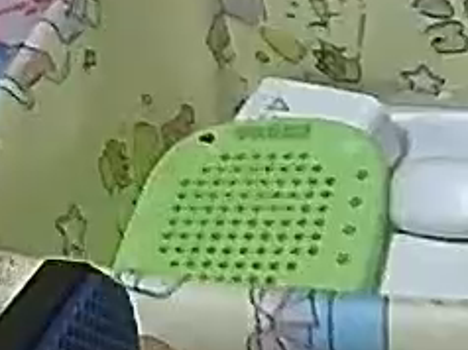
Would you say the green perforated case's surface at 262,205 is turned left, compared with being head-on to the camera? Yes
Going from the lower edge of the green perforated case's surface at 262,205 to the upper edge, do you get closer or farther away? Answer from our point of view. Farther away
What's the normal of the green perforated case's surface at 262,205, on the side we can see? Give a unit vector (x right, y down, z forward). x=-0.32, y=-0.67, z=-0.67
